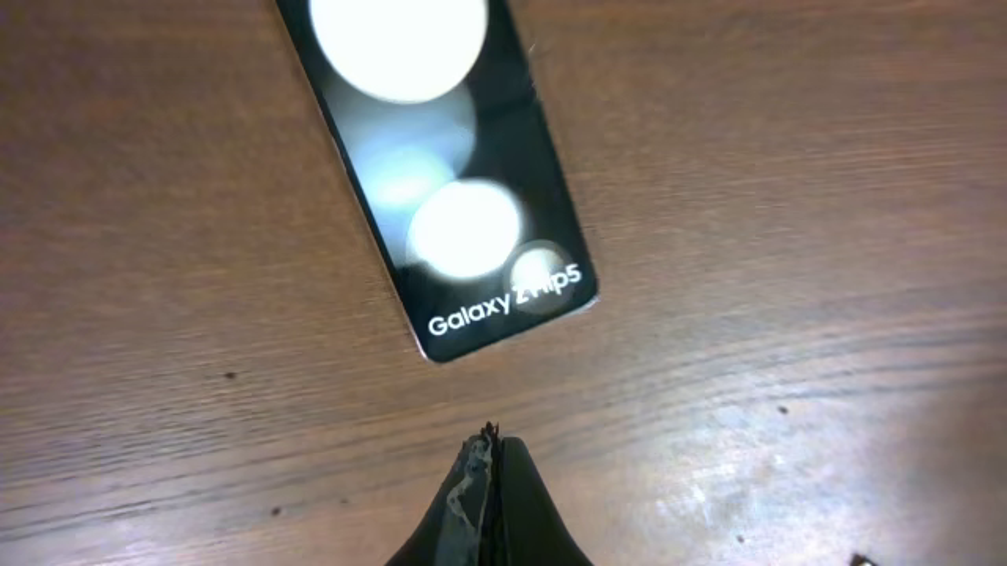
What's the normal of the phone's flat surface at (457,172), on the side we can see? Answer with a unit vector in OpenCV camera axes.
[0.15, 0.17, -0.97]

